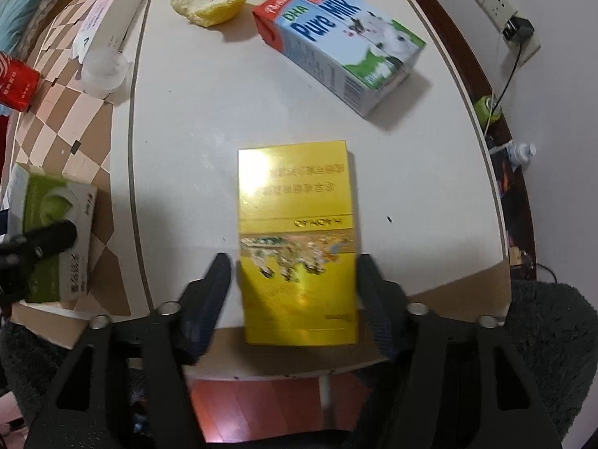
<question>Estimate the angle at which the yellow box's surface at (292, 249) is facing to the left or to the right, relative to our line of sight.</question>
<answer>8° to the left</answer>
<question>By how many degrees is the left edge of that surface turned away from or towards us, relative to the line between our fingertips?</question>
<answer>8° away from us</answer>
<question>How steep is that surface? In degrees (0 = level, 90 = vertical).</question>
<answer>2°</answer>
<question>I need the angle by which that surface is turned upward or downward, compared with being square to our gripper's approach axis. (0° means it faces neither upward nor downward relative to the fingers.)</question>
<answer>24° upward</answer>
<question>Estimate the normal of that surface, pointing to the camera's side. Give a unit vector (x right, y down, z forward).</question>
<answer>[-0.12, -0.04, -0.99]</answer>
